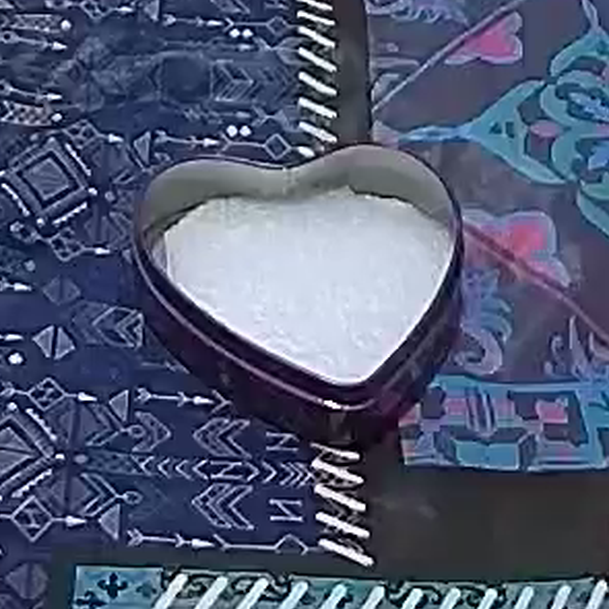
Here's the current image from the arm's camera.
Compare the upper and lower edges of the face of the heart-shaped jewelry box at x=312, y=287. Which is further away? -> The upper edge.
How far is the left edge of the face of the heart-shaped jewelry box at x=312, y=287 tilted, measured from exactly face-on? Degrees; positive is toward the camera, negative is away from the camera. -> 4
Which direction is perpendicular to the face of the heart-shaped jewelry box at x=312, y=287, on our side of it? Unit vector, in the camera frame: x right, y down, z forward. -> (0.05, -0.62, -0.79)
